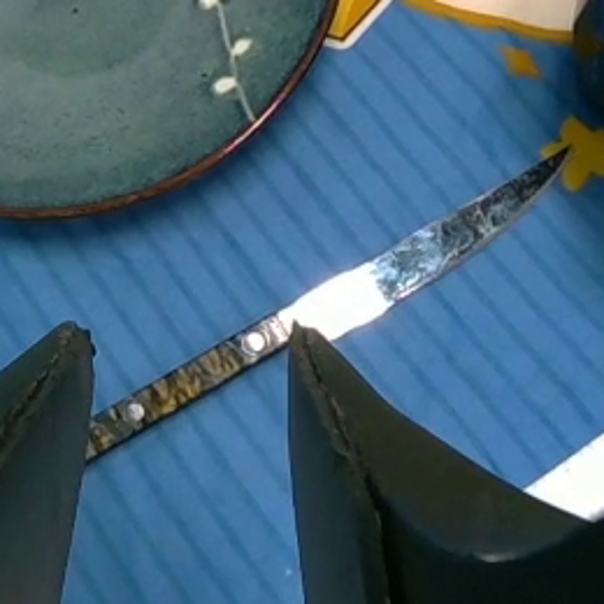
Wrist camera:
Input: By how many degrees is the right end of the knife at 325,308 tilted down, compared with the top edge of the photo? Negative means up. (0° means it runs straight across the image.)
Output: -29
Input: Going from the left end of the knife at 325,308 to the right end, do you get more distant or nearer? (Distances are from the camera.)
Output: more distant
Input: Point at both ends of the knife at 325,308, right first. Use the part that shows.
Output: 580,169 and 78,442
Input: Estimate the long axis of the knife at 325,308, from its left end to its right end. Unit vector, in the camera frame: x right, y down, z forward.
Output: [0.87, -0.47, 0.13]
